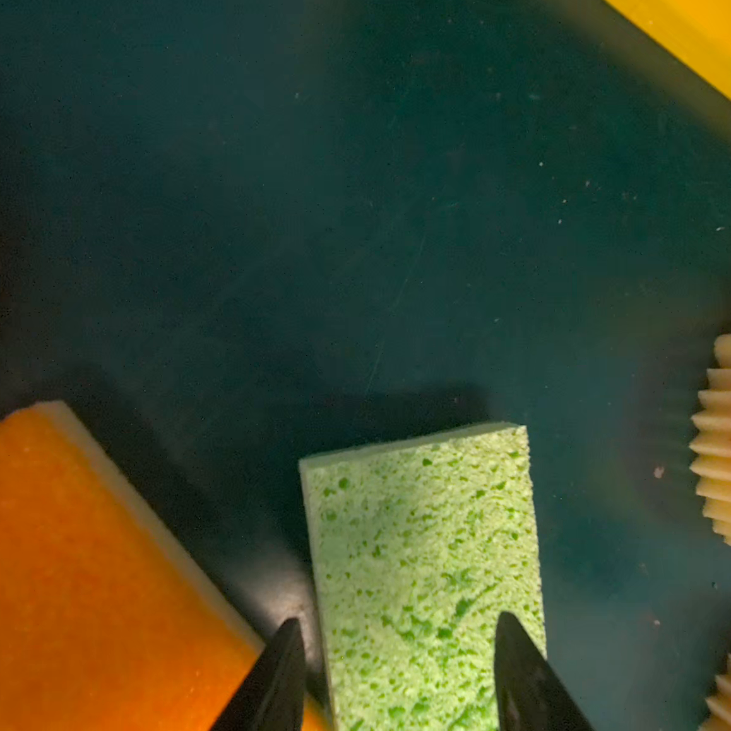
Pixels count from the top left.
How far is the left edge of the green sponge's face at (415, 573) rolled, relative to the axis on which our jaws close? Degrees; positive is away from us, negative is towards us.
-19
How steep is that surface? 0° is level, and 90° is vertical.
2°
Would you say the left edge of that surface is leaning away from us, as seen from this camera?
Nope
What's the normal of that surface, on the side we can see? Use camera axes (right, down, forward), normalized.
x=0.27, y=-0.03, z=-0.96
